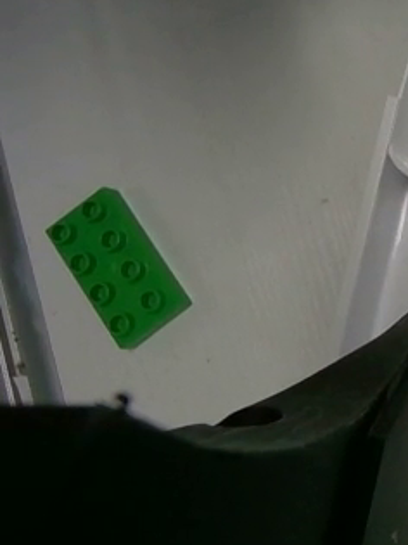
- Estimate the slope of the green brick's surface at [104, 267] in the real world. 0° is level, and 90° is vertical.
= 5°.
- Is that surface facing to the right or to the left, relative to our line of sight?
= Left.
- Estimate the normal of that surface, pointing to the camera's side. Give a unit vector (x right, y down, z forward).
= x=-0.46, y=-0.10, z=-0.88
